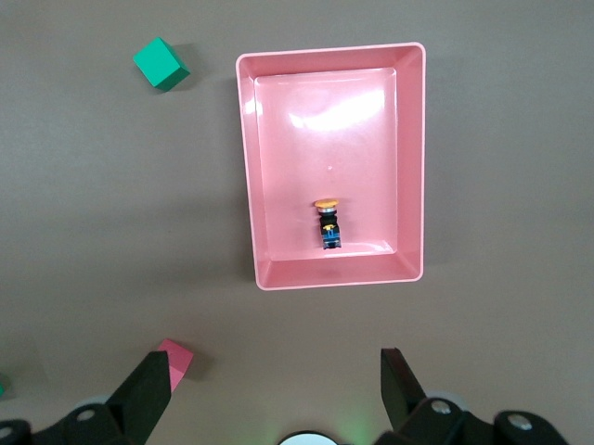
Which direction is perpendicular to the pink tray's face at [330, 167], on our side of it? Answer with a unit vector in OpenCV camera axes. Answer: (-0.02, 0.24, -0.97)
